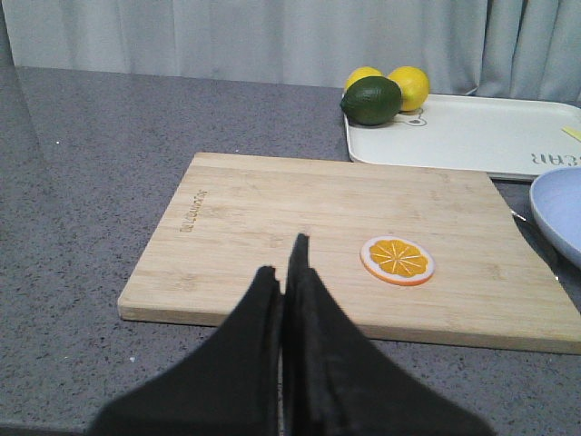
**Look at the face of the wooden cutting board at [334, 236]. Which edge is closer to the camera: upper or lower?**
the lower edge

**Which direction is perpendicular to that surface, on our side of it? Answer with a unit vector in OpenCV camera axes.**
[0.05, -0.82, -0.57]

